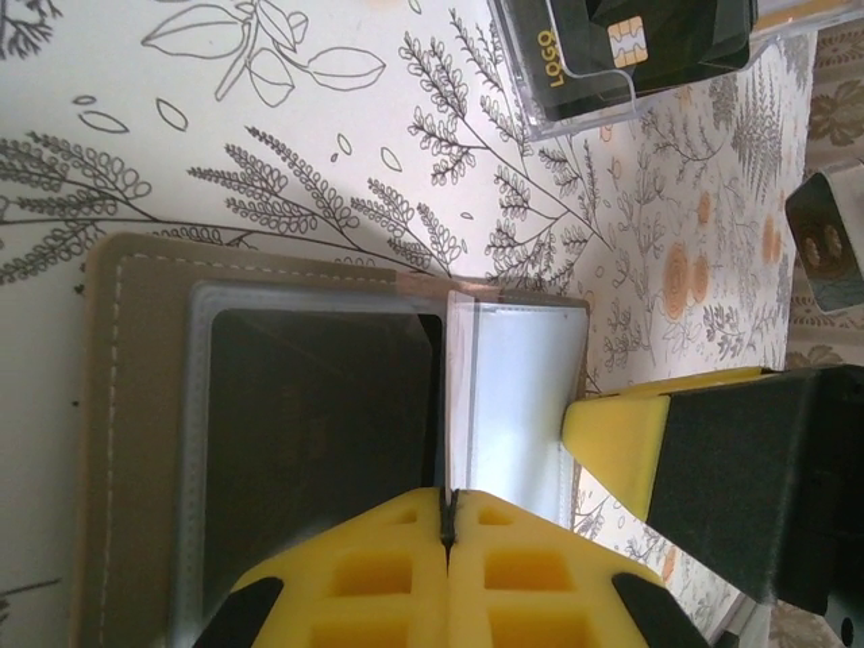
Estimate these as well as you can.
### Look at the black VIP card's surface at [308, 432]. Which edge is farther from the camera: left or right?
Right

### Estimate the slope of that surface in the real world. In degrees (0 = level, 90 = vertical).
2 degrees

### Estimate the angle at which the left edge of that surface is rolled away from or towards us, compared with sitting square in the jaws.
48 degrees towards

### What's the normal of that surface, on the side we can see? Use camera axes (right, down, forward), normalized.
(0.72, 0.05, -0.69)

